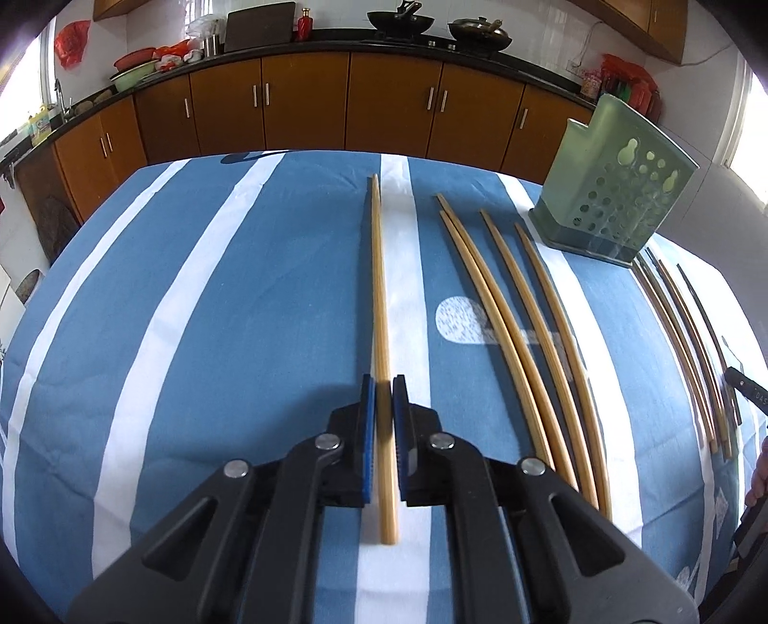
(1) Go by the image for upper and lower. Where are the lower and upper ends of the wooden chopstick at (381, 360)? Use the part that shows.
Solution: (390, 544) and (374, 174)
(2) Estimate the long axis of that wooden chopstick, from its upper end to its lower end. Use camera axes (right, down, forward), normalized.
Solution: [0.04, 0.78, -0.63]
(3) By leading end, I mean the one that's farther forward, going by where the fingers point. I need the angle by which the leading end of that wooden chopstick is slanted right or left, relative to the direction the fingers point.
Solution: Left by 3 degrees
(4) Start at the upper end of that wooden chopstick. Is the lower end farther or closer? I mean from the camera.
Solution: Closer
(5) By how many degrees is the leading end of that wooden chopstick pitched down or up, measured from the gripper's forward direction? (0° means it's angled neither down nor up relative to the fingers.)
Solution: Up by 36 degrees
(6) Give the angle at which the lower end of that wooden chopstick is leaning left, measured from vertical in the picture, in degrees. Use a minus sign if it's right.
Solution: -2
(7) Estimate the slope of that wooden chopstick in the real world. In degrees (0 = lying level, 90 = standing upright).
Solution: 2 degrees
